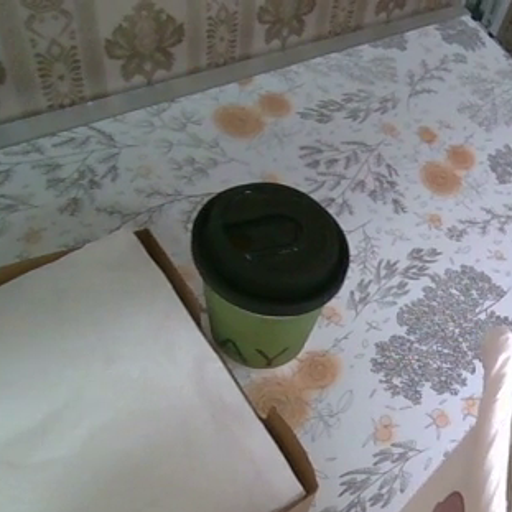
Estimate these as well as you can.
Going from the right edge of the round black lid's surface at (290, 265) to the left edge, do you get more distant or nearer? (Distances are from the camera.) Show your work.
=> Normal (right, down, forward): (0.12, -0.58, -0.81)
Result: nearer
